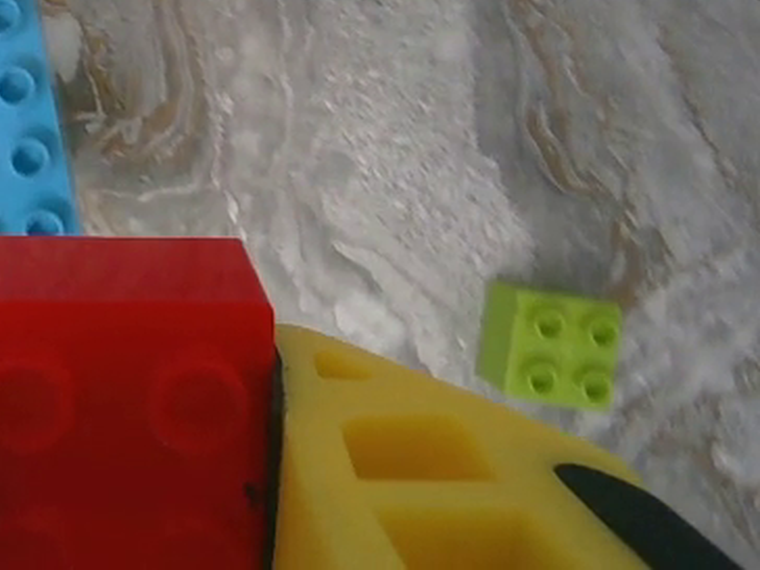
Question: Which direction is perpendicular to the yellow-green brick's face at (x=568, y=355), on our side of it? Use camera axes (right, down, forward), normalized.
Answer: x=0.23, y=0.17, z=-0.96

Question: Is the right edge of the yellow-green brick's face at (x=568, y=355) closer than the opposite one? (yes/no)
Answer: No.

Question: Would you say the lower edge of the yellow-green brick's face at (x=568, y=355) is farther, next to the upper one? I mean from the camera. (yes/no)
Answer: Yes.

